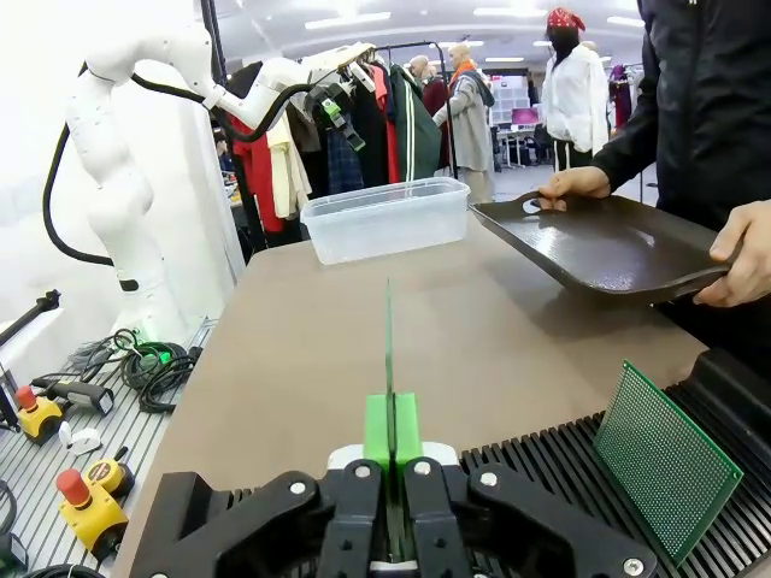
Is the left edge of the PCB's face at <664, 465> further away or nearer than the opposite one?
further away
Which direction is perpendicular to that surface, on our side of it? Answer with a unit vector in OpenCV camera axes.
x=-0.99, y=-0.02, z=-0.15
